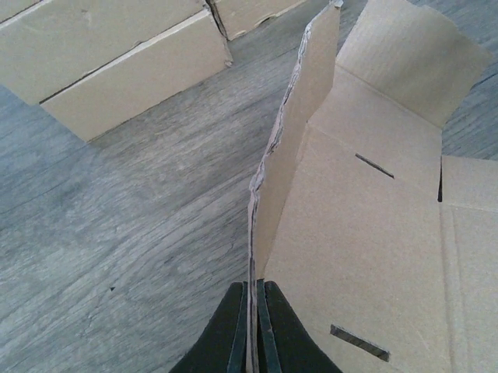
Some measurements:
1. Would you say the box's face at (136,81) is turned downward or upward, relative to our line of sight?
Down.
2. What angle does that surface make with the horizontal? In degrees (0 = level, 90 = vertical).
90°.
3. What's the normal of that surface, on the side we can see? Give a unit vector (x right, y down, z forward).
(0.37, 0.77, -0.53)
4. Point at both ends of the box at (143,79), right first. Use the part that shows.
(222,33) and (60,127)
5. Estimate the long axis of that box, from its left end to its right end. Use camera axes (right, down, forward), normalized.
(0.88, -0.47, -0.07)
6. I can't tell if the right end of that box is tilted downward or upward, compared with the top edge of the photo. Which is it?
Up.
